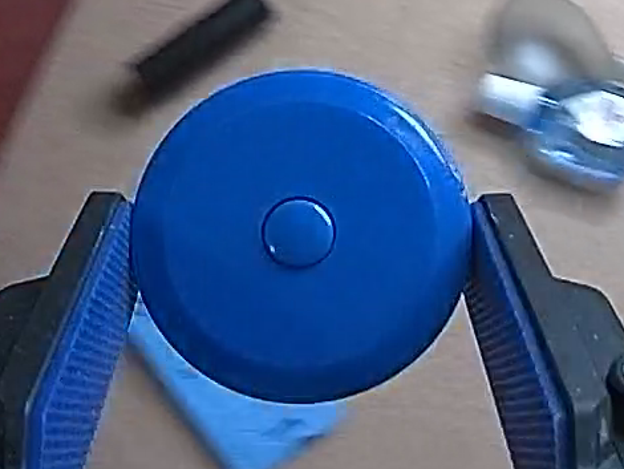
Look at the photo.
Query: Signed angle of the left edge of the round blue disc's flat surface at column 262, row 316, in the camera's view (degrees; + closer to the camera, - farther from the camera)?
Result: -7
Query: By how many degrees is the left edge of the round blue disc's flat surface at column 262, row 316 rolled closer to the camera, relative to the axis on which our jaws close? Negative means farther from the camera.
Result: -5
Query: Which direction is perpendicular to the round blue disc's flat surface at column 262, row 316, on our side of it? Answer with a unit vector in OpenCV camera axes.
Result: x=-0.06, y=0.06, z=-1.00
